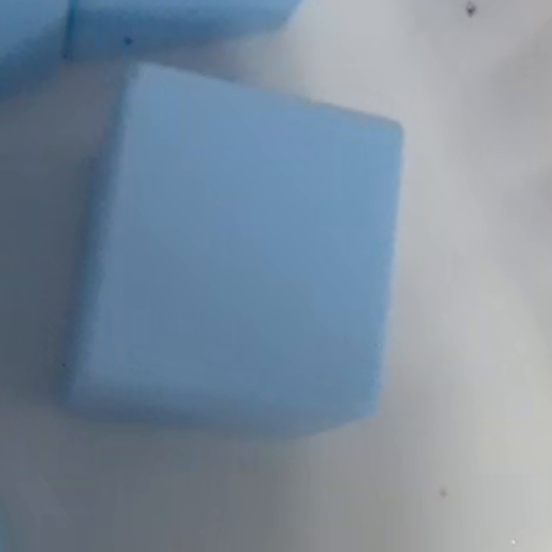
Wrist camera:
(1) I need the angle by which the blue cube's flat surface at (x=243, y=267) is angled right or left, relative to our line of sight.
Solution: 13 degrees right
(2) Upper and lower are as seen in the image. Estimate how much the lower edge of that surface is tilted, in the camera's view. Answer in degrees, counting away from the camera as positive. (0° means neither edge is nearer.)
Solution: -9
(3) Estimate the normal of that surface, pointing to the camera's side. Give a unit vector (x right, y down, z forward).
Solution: [0.25, -0.15, -0.96]
